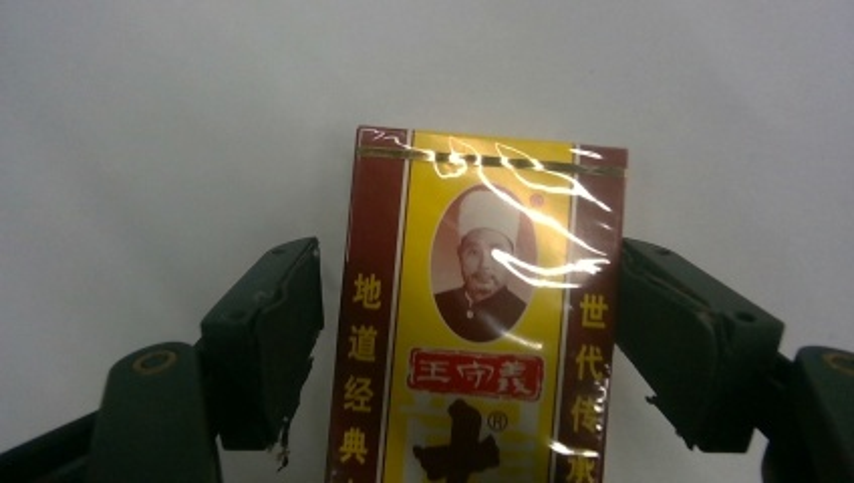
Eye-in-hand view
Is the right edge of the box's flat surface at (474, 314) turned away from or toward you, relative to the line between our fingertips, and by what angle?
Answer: 0 degrees
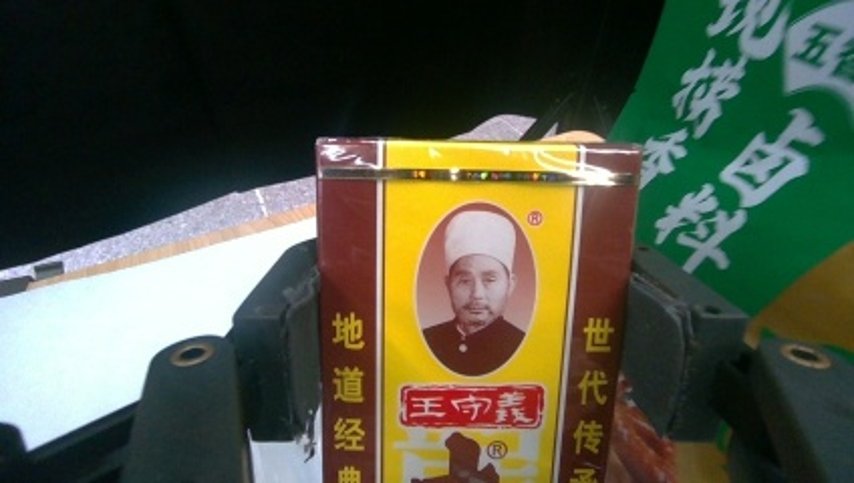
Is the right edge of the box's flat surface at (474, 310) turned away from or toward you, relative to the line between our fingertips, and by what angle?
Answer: 0 degrees
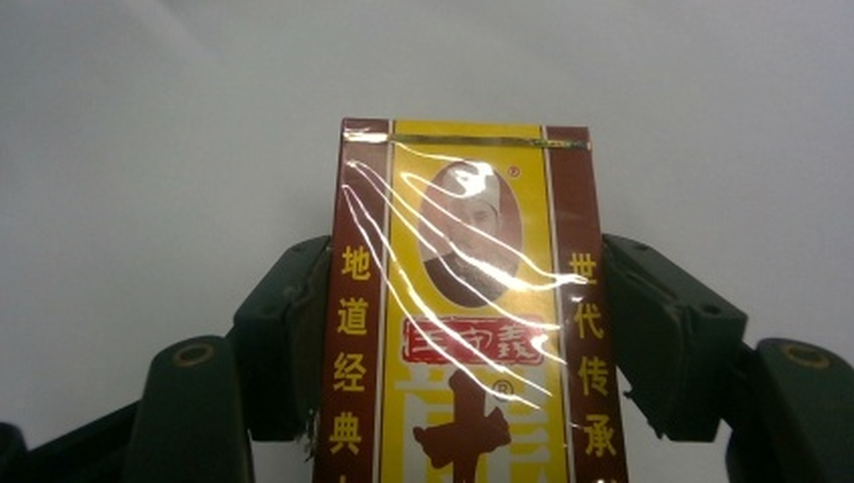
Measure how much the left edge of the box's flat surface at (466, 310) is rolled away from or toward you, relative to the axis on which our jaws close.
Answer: 1 degree toward me
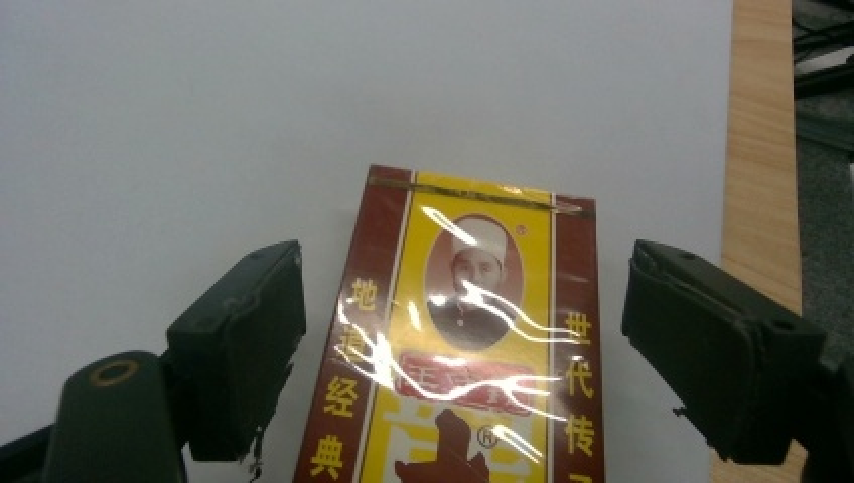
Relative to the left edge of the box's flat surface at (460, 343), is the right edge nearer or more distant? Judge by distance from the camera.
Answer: more distant
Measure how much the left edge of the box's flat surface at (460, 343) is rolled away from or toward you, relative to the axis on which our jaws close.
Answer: 3 degrees toward me
